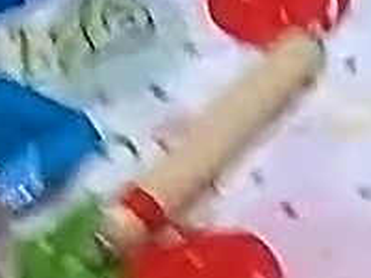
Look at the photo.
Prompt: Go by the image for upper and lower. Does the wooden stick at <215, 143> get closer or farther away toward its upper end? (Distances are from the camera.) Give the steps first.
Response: Ends: upper <321, 37>; lower <111, 250>
Axis, lower to upper (right, down, forward): x=0.58, y=-0.57, z=0.59
Result: Farther away

